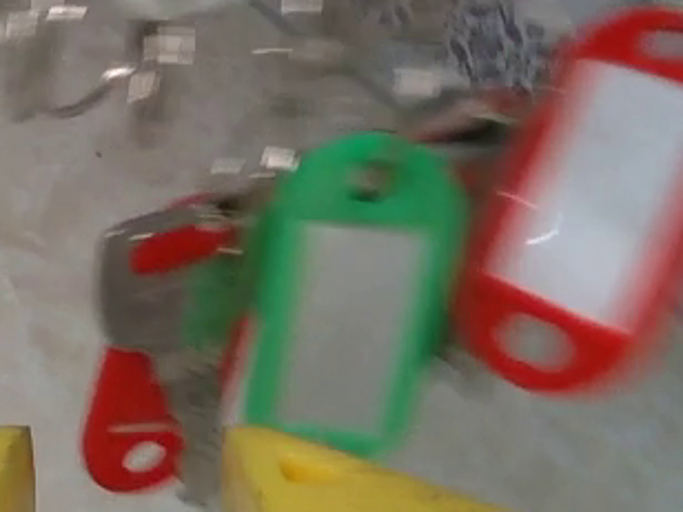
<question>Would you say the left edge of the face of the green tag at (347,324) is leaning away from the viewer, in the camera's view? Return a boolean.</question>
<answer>false</answer>
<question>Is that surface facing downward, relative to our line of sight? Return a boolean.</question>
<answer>true</answer>
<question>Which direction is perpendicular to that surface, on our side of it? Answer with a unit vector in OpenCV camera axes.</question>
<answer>(0.24, 0.33, -0.91)</answer>
